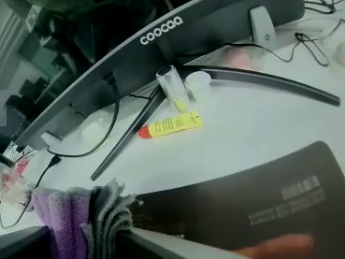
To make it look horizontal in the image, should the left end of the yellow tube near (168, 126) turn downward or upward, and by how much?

turn it 14 degrees up

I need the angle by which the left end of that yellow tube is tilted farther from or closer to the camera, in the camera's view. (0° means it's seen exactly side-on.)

1 degree farther

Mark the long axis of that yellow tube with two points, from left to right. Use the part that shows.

(138, 134) and (201, 117)

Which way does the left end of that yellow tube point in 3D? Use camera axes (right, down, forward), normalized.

x=-0.97, y=0.24, z=-0.01

